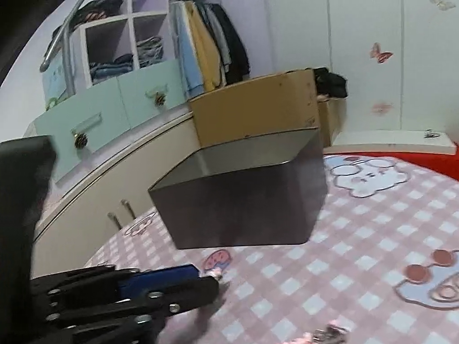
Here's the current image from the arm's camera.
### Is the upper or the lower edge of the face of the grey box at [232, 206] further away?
lower

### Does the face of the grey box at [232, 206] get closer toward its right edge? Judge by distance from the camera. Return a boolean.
true

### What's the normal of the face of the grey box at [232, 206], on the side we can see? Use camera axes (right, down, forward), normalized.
(-0.45, 0.42, -0.79)

